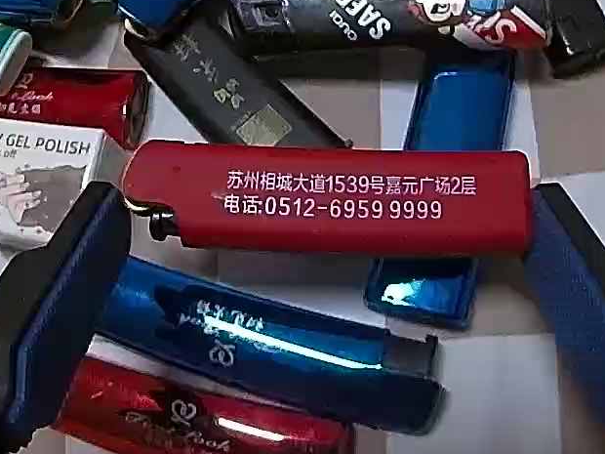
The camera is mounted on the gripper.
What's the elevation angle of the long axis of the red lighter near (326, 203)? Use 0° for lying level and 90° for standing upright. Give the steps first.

Ends: left (120, 189); right (533, 204)
Axis, right to left (right, down, forward): (-1.00, -0.05, 0.06)
Up: (-0.14, -0.17, -0.98)
Result: 5°

